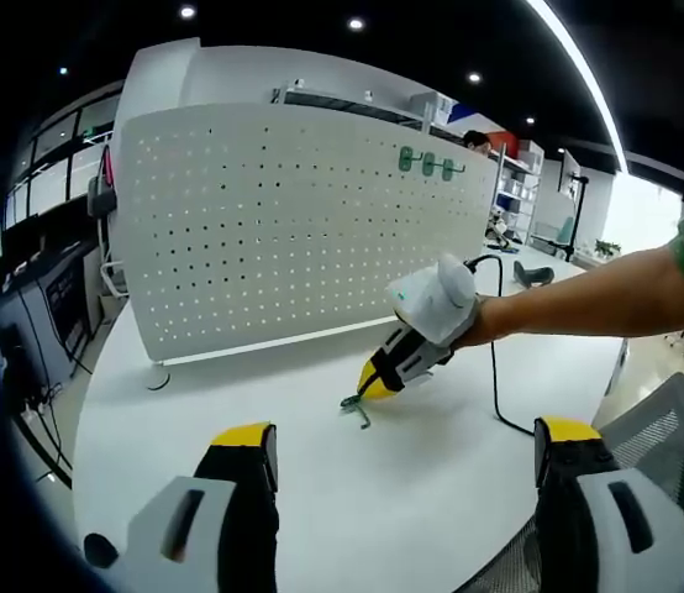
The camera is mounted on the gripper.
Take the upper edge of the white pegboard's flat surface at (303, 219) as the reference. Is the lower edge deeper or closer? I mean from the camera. Deeper.
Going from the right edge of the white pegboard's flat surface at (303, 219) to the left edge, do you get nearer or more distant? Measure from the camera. Nearer.
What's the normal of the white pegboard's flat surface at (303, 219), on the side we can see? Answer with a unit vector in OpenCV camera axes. (0.41, 0.41, -0.82)
